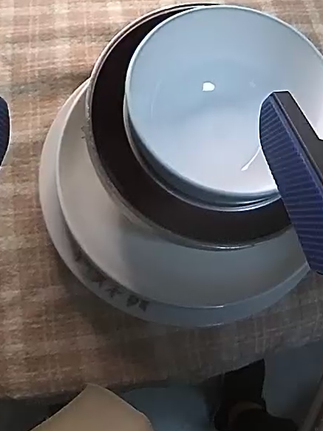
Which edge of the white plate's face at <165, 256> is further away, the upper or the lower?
the upper edge
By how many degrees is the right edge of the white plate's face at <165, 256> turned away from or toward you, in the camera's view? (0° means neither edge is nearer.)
away from me by 12 deg
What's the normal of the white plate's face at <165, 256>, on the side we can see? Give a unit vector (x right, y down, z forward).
x=0.19, y=-0.26, z=-0.95
